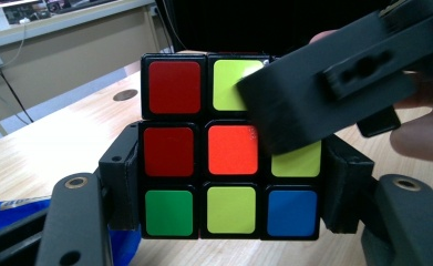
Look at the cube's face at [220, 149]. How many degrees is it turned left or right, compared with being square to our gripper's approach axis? left by 3 degrees
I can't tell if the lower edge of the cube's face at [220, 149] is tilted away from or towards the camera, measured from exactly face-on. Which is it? away from the camera
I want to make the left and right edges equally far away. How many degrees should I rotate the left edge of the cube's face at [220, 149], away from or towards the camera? turn it away from the camera by 2 degrees
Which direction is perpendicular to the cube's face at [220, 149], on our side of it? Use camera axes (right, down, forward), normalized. x=0.02, y=0.15, z=-0.99
